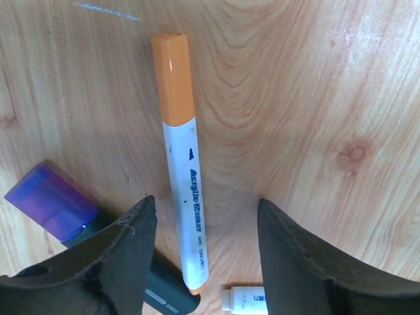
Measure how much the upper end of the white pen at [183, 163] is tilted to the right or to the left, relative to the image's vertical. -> 7° to the left
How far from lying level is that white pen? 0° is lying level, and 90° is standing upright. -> 0°
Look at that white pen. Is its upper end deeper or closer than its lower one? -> Closer
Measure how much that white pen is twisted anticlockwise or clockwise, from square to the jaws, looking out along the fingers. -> 5° anticlockwise
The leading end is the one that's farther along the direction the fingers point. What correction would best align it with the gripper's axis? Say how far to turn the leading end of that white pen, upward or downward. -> Turn it 69° downward
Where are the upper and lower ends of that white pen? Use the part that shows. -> [167, 33] and [200, 292]
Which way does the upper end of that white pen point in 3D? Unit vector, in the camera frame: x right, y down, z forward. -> (-0.07, -0.87, -0.49)
